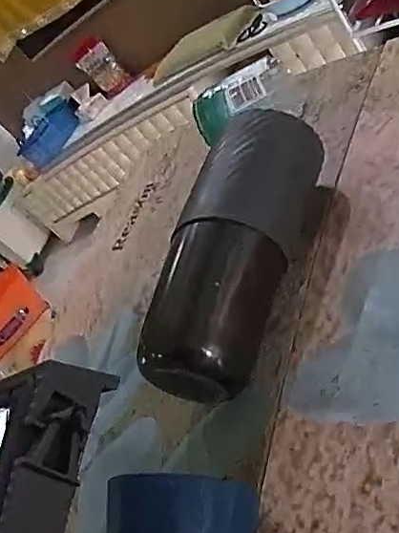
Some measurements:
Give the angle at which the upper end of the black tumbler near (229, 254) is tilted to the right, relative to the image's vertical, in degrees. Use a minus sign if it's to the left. 18
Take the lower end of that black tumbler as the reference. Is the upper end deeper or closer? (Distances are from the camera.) deeper
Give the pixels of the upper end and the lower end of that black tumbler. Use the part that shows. (283, 113) and (188, 399)
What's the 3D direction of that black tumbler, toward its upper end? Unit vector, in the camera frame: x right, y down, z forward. (0.28, -0.87, 0.41)
